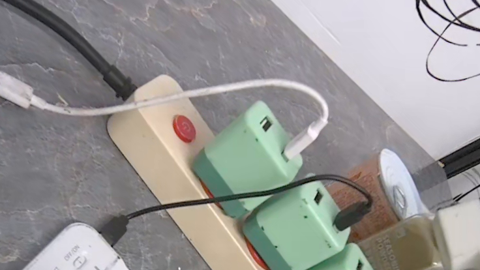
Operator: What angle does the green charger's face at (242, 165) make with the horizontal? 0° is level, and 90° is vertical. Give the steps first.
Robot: Normal (right, down, forward): [-0.30, 0.32, -0.90]
Up: [0.71, -0.51, -0.49]
Result: 86°
